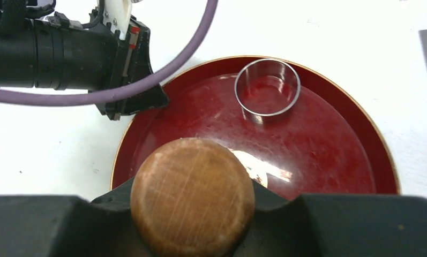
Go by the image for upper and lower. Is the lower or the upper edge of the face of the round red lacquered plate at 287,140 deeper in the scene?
The upper edge
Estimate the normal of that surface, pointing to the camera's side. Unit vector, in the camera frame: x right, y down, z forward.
[-0.24, -0.25, -0.94]
